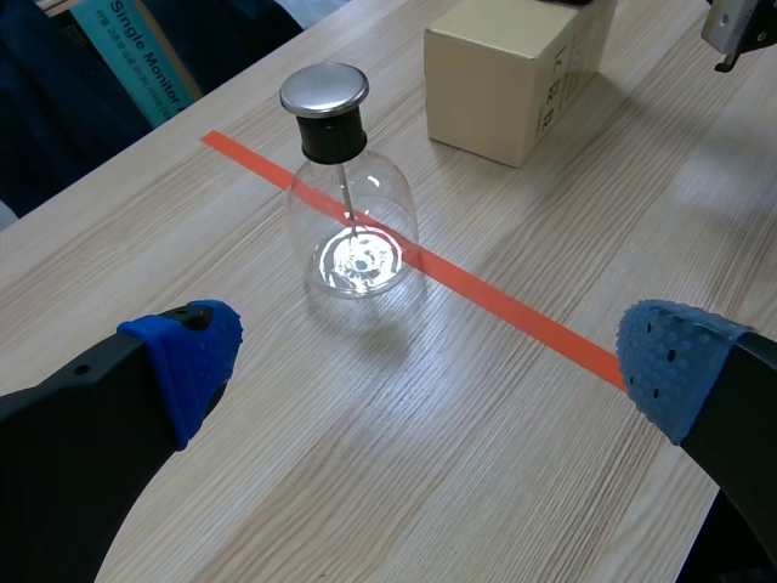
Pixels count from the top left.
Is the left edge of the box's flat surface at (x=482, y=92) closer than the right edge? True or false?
False.
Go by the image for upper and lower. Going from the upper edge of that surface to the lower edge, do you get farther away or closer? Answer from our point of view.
Farther away.
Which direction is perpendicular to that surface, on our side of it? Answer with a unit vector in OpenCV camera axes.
[-0.56, 0.71, -0.42]
